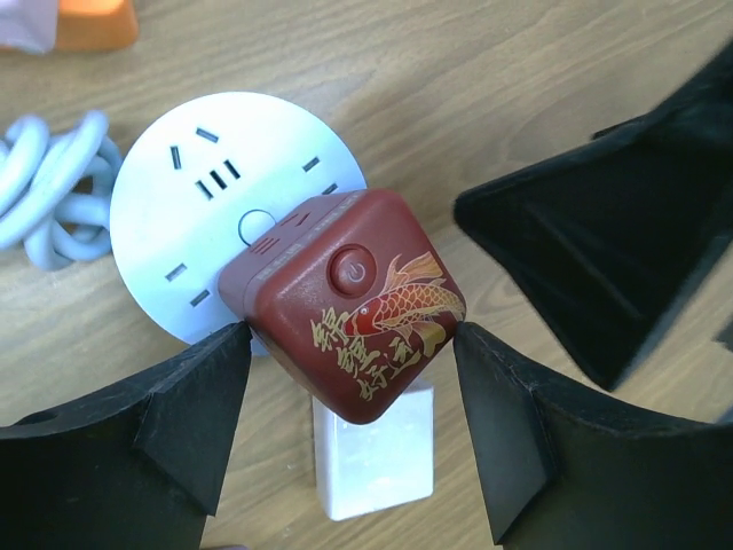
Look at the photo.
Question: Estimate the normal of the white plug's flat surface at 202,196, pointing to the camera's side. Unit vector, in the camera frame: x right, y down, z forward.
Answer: [0.43, 0.08, -0.90]

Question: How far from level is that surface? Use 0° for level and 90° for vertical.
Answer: 5°

